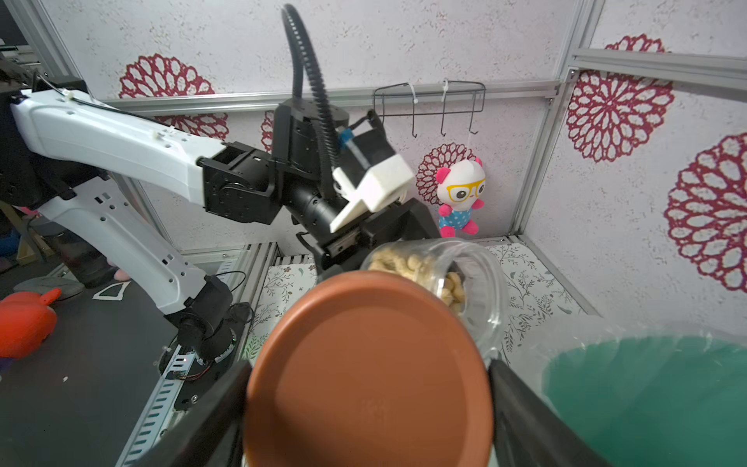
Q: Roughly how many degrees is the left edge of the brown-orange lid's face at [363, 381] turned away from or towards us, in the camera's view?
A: towards by 1 deg
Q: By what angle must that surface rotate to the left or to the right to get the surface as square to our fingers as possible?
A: turn it left by 3 deg
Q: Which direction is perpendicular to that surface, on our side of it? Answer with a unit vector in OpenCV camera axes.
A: [0.05, 0.02, -1.00]
